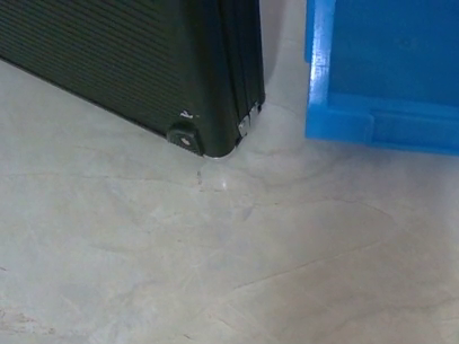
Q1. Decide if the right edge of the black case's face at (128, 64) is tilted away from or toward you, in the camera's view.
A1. toward

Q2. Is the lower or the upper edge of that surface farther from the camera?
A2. lower

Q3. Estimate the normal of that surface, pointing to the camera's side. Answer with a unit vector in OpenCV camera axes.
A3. [-0.49, 0.78, -0.38]

